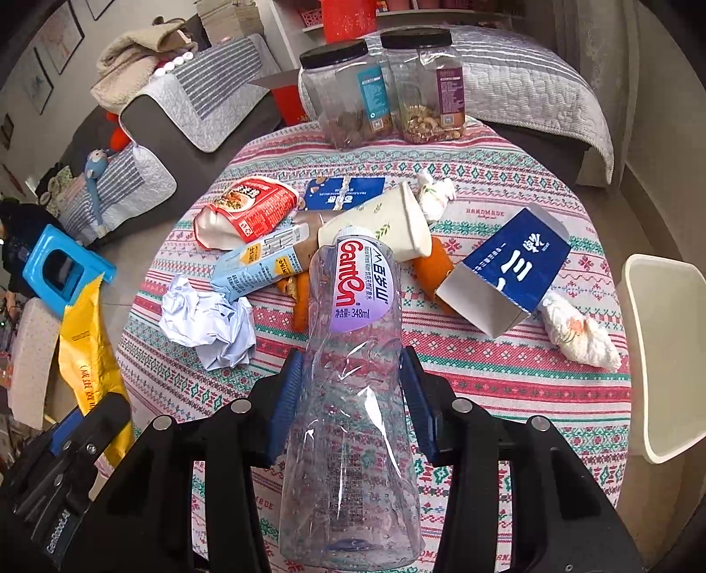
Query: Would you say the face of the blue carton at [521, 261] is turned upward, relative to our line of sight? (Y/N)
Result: Y
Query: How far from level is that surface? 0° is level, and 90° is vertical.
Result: 14°
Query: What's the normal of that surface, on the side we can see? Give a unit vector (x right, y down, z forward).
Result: x=-0.01, y=-0.58, z=-0.81
